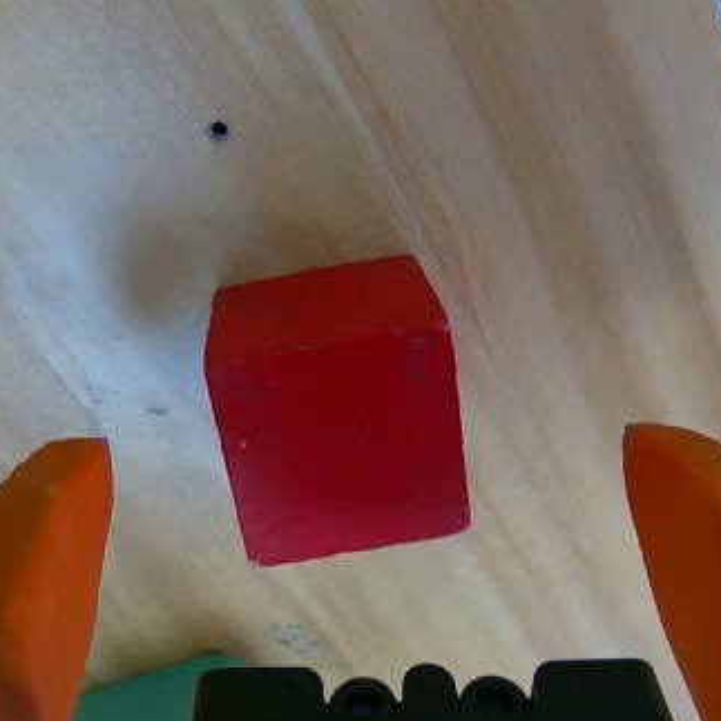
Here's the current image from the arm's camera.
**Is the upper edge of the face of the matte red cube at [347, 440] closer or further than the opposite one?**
closer

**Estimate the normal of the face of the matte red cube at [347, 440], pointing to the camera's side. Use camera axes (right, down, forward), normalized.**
[0.09, 0.37, -0.93]

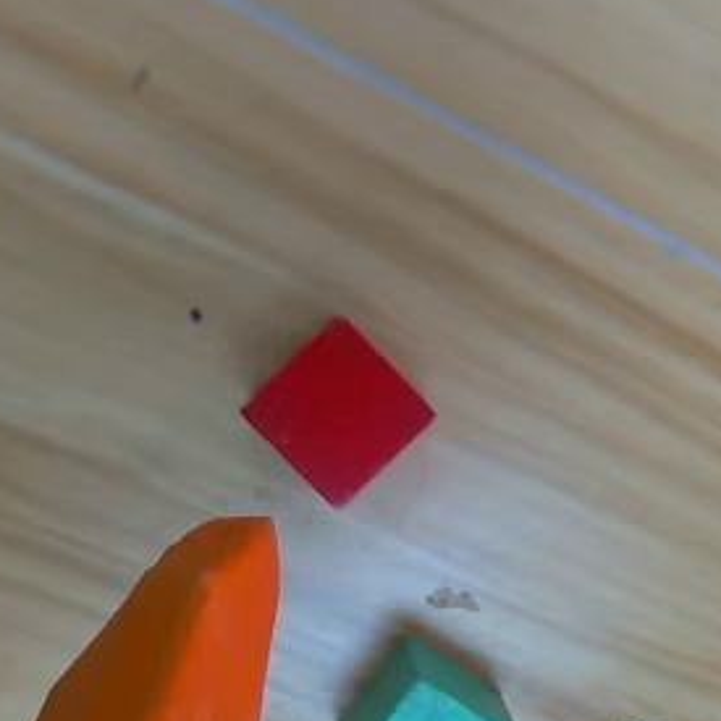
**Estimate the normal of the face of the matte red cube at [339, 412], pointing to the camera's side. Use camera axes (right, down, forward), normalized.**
[0.00, -0.01, -1.00]

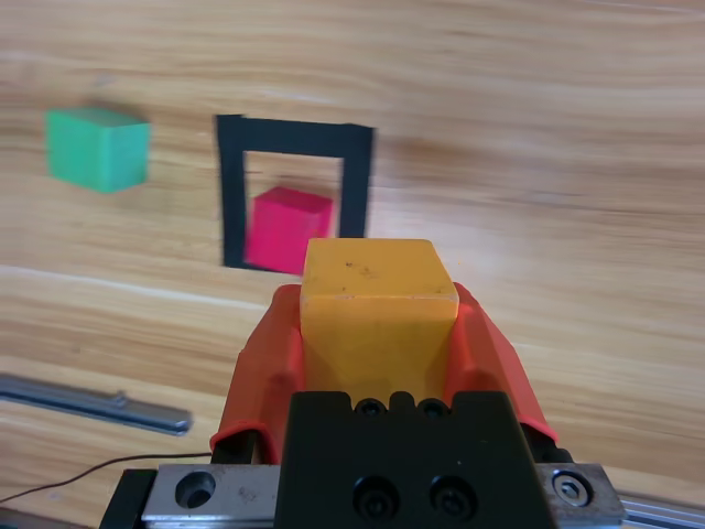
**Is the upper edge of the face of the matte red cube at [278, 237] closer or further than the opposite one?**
closer

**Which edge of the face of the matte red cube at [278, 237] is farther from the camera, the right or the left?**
the left edge

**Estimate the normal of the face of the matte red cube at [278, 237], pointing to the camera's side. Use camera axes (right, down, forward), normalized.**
[-0.25, 0.37, -0.90]

